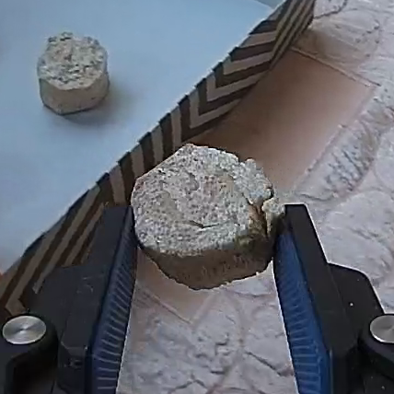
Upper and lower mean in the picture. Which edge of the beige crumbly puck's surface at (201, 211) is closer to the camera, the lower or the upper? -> The lower edge.
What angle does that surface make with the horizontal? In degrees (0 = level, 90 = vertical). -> 10°.
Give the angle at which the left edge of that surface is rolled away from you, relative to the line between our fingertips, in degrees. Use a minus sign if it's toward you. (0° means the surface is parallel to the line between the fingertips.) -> 10
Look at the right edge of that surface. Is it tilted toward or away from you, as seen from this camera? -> Toward me.
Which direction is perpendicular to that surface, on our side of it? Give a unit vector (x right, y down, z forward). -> (-0.16, -0.52, -0.84)
